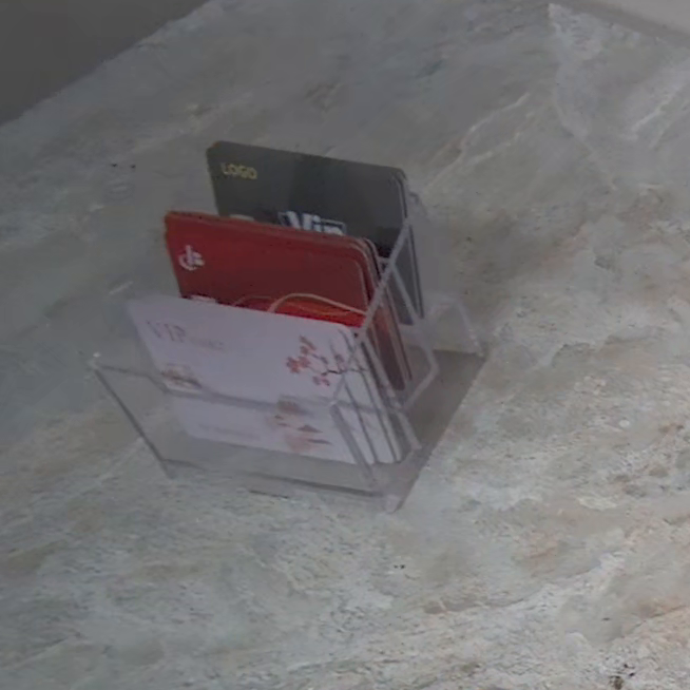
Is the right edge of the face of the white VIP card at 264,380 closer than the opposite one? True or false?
true
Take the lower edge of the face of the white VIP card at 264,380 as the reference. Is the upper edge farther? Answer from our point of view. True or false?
false
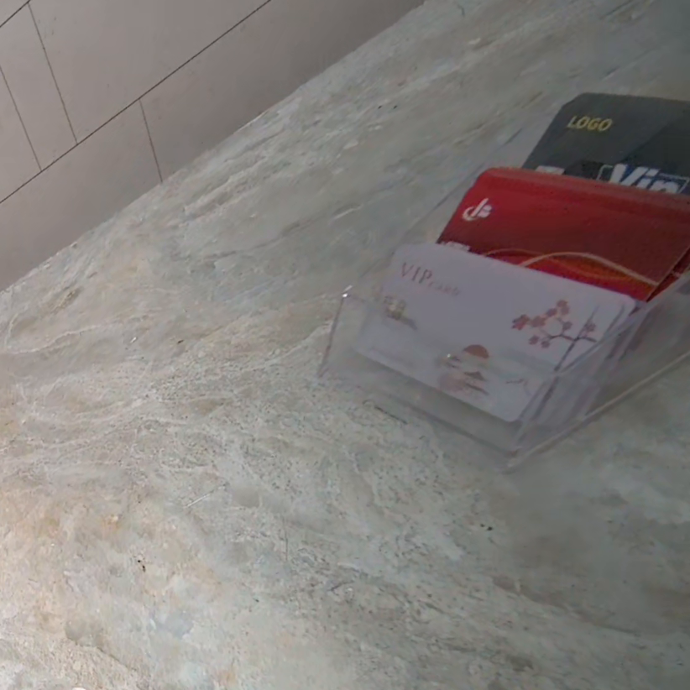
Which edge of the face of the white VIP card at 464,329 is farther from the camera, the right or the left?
left
